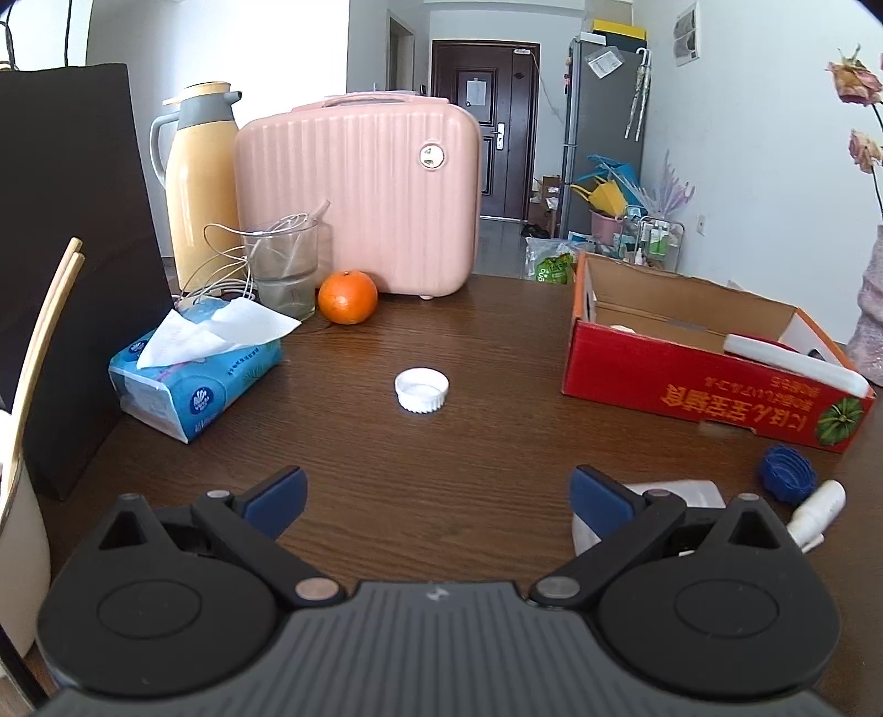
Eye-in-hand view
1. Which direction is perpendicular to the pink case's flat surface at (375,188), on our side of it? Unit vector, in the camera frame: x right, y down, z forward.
(-0.13, 0.51, -0.85)
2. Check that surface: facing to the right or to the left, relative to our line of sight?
Left
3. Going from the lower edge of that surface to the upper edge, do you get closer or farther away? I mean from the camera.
Closer
